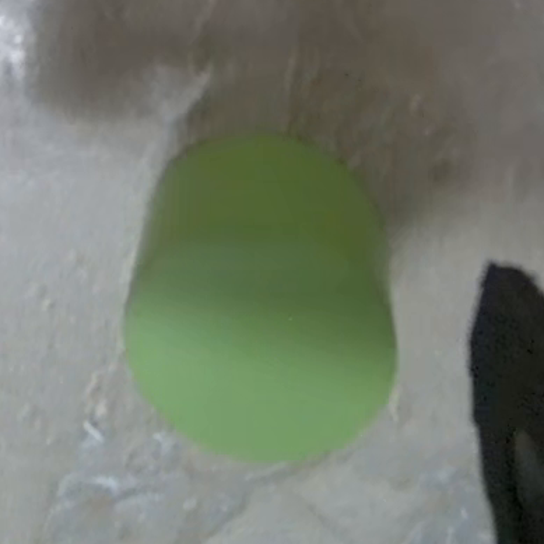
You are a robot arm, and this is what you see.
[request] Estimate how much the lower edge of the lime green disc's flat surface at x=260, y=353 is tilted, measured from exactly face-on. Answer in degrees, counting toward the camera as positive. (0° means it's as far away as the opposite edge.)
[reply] -39
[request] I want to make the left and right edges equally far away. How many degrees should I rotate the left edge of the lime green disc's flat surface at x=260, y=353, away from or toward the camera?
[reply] turn it toward the camera by 2 deg
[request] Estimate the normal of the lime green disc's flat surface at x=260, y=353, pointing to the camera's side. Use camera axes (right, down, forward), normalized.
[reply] (-0.02, 0.58, -0.81)
